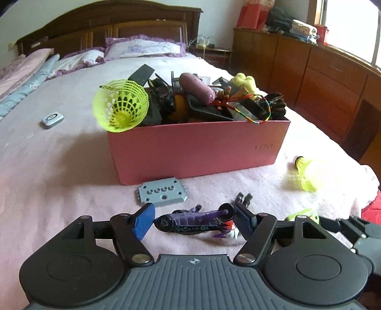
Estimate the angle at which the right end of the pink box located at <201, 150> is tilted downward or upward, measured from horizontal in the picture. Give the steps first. Ends: right <291, 143>; left <110, 159>
Result: up by 5 degrees
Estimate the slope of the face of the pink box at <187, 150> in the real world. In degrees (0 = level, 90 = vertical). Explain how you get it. Normal (right, down, forward): x=0.25, y=0.60, z=-0.76
Up: x=0.06, y=-0.78, z=-0.63
Result: 89 degrees
